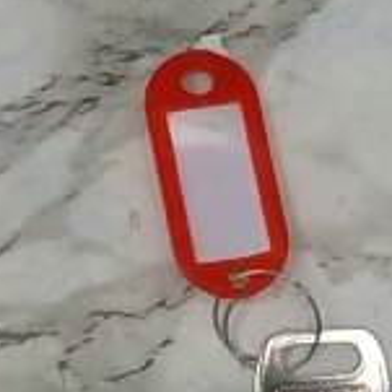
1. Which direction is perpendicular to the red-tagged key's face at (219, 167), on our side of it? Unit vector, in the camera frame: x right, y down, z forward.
x=-0.14, y=-0.20, z=-0.97
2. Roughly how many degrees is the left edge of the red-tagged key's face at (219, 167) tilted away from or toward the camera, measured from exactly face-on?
away from the camera by 7°
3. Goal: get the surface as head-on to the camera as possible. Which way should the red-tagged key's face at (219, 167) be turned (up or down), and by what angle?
turn it down by 13°
